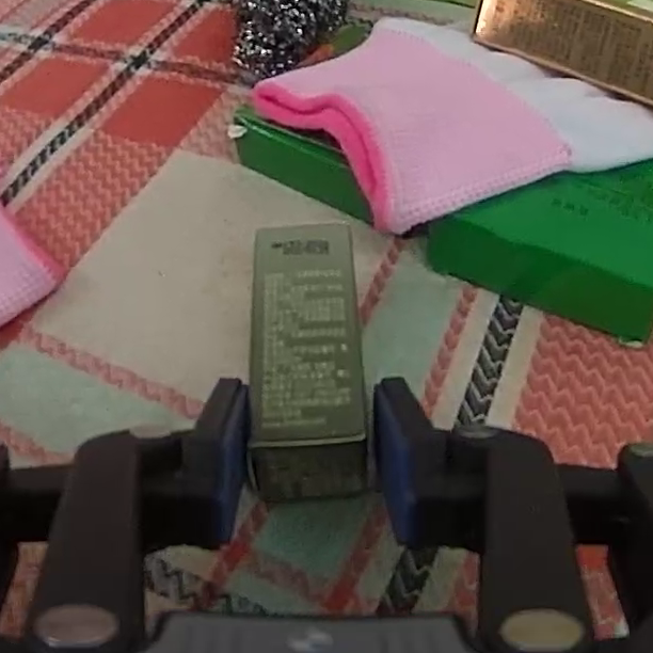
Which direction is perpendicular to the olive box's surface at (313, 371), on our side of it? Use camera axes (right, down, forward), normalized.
x=-0.11, y=-0.65, z=-0.75
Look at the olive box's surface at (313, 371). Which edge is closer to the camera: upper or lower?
lower
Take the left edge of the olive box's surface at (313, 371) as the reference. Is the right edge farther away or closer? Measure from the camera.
closer
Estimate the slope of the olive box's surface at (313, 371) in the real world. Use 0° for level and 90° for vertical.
4°
